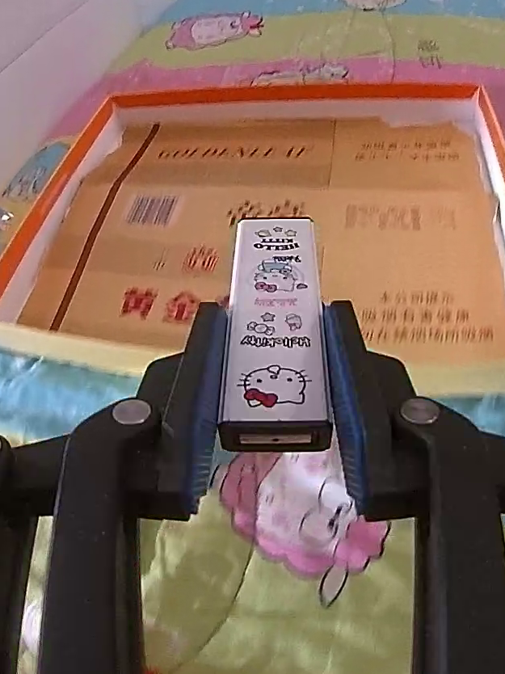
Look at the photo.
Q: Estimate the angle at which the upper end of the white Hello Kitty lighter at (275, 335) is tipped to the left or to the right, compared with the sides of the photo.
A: 1 deg to the left.
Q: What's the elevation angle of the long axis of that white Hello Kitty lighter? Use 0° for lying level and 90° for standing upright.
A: 8 deg.
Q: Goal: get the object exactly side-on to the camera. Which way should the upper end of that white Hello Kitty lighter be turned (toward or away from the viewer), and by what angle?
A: Turn it 43 deg toward the viewer.
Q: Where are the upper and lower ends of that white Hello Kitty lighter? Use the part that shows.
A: (274, 218) and (276, 452)
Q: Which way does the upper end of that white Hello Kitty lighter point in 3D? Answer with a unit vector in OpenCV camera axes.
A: (0.03, -0.76, 0.65)
